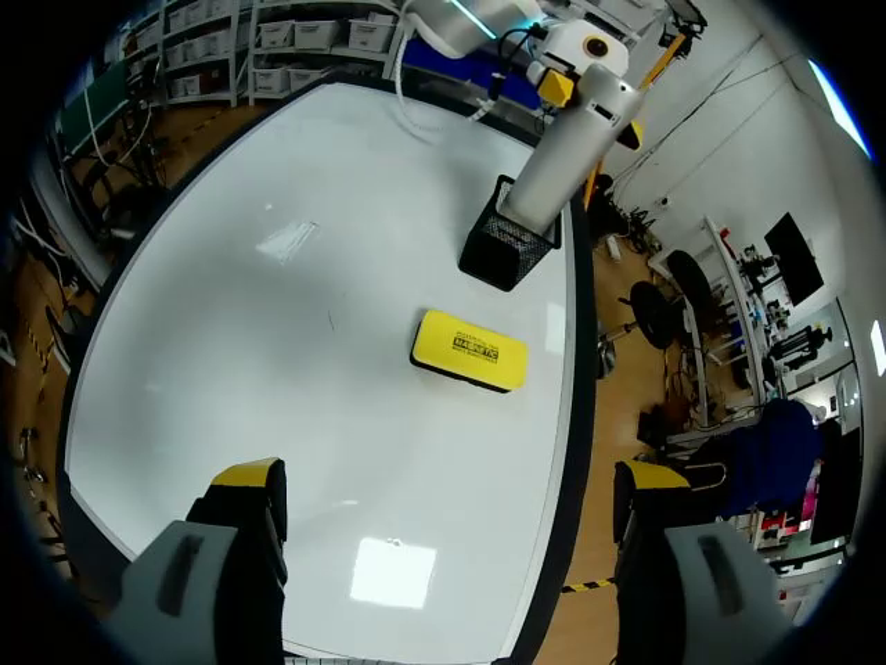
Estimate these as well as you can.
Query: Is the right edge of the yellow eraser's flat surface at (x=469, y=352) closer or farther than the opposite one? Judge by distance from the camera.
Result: Farther
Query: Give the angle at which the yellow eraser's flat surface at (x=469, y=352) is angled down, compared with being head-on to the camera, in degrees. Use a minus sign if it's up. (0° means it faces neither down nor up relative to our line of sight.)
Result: -19
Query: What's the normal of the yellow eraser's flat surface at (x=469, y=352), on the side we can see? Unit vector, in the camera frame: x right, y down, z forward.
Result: [0.23, -0.37, -0.90]
